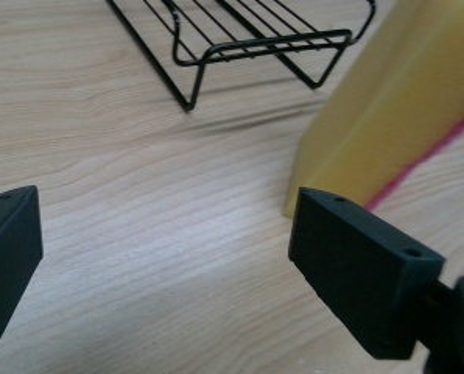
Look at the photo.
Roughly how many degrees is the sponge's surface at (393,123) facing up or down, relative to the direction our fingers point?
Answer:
30° down
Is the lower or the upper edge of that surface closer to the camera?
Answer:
the upper edge
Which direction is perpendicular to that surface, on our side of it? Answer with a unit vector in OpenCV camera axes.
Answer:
(-0.26, 0.66, -0.70)
